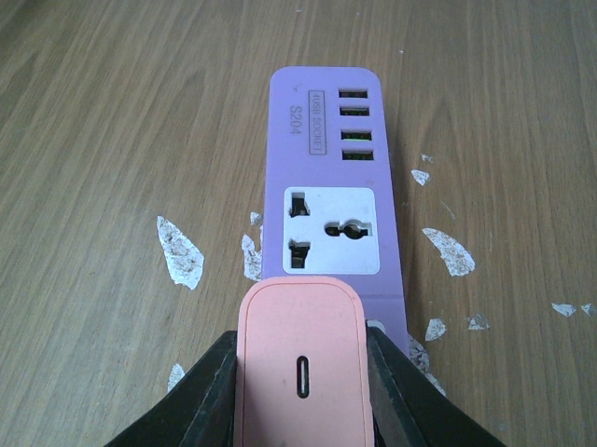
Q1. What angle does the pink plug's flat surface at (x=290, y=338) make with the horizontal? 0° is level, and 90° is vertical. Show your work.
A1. Normal (right, down, forward): [0.01, -0.39, -0.92]
Up: [0.04, -0.39, -0.92]
Result: 1 deg

